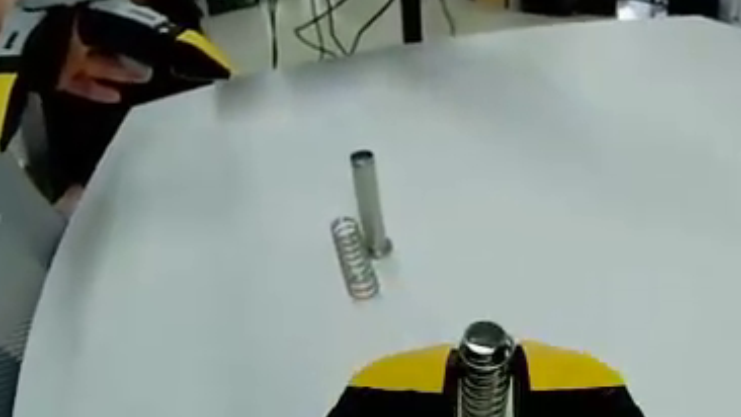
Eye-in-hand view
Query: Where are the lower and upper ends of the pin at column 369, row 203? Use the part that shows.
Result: column 377, row 257 and column 361, row 150
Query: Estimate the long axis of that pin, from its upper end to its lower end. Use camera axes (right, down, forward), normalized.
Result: x=0.12, y=0.81, z=0.58
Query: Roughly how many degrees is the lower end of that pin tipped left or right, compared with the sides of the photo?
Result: right by 9°
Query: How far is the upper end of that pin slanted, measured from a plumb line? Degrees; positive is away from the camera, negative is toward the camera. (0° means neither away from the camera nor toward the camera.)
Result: -1
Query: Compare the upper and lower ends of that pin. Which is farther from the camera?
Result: lower
